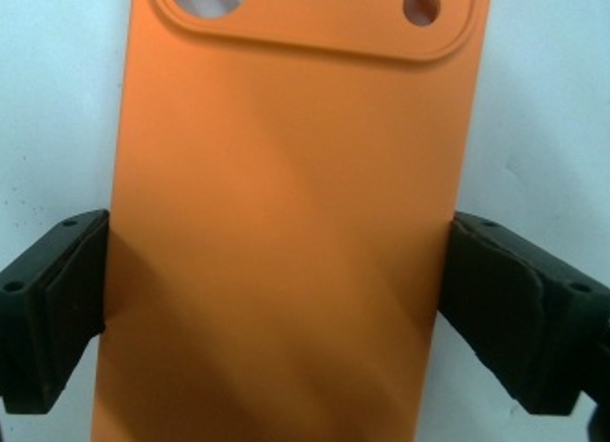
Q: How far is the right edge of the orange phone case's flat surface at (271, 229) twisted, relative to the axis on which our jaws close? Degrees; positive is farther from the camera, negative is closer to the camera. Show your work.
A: Normal (right, down, forward): (0.15, 0.10, -0.98)
Line between the fingertips: (0.99, 0.01, 0.17)
Result: -1
